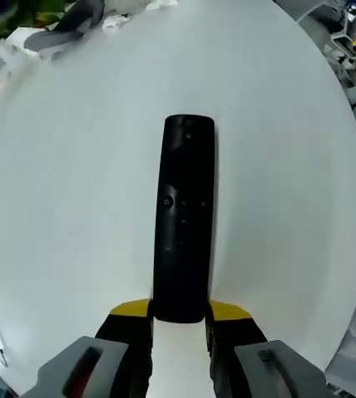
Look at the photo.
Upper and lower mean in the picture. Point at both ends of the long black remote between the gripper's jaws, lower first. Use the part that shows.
column 180, row 322 and column 189, row 115

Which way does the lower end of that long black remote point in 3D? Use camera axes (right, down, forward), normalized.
x=-0.05, y=0.99, z=-0.12

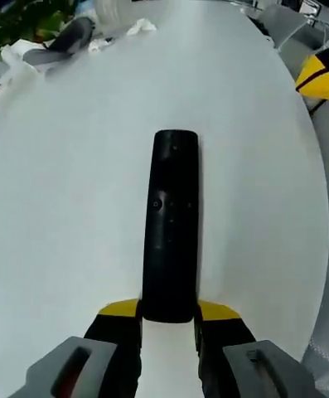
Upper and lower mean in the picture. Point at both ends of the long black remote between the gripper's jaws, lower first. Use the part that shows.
column 170, row 322 and column 173, row 130

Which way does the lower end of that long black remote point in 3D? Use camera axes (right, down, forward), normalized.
x=-0.03, y=0.97, z=-0.25

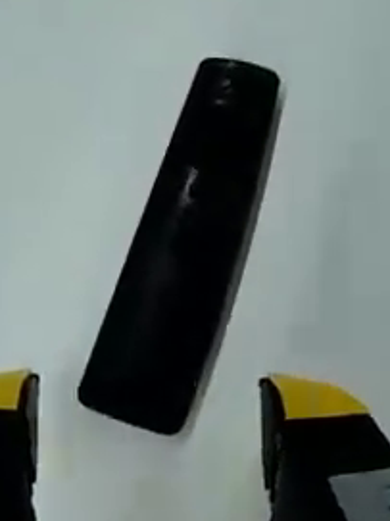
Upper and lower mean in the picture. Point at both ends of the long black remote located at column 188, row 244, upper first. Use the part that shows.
column 239, row 61 and column 130, row 424

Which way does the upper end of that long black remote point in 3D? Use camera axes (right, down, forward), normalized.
x=0.27, y=-0.94, z=0.22

